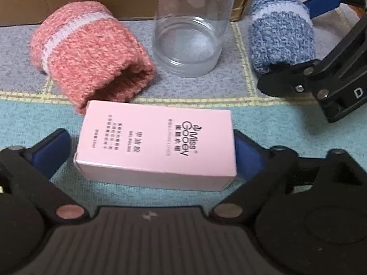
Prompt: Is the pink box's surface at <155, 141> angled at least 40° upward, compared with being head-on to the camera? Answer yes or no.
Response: no

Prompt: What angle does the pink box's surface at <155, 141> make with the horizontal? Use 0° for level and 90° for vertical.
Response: 2°

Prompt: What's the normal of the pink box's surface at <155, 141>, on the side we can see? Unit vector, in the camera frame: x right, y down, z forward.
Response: (0.11, -0.39, -0.91)

